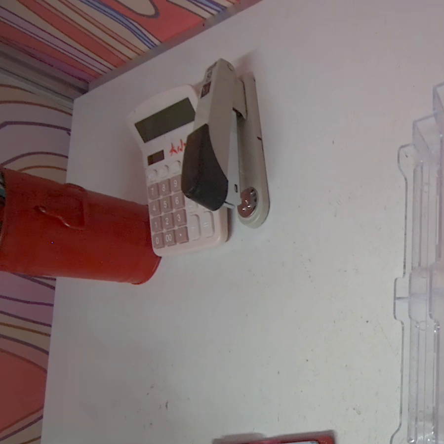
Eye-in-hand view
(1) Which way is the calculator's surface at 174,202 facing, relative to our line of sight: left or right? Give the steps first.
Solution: Normal (right, down, forward): (-0.84, -0.07, -0.53)
Result: left
